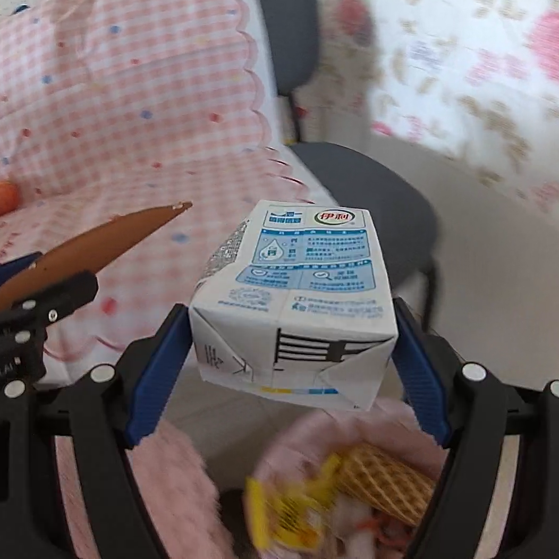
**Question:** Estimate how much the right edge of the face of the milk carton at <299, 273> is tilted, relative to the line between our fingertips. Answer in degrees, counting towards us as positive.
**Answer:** 0

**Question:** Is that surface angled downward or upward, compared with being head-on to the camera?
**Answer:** upward

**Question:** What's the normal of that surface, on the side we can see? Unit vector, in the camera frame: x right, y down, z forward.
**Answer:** (-0.01, -0.80, -0.61)

